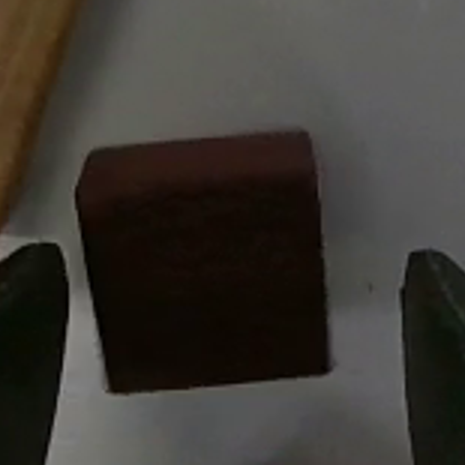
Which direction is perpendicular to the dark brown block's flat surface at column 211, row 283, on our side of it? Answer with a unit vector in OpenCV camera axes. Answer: [-0.06, 0.34, -0.94]
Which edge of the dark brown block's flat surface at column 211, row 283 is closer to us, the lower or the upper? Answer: upper
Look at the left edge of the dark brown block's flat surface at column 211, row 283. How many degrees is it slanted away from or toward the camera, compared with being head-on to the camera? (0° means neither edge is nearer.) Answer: 5 deg away
